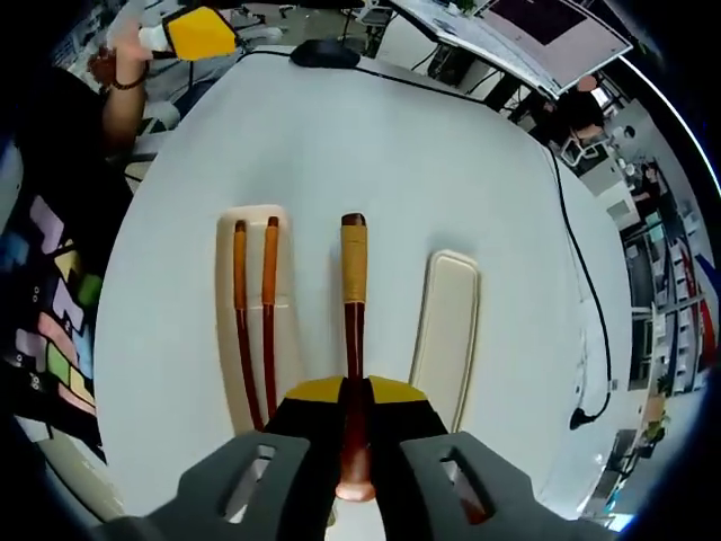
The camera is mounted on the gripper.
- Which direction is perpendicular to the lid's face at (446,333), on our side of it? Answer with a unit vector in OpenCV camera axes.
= x=0.24, y=-0.26, z=-0.93
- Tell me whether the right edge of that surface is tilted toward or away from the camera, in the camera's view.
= Away from the camera.
